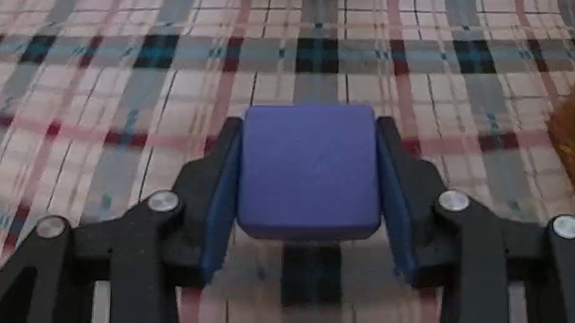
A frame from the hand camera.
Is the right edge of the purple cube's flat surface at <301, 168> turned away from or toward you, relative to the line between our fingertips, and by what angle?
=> 0 degrees
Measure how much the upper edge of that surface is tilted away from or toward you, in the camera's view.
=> 19 degrees away
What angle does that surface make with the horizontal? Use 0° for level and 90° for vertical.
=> 6 degrees
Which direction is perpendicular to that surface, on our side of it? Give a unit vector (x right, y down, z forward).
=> (-0.04, -0.34, -0.94)
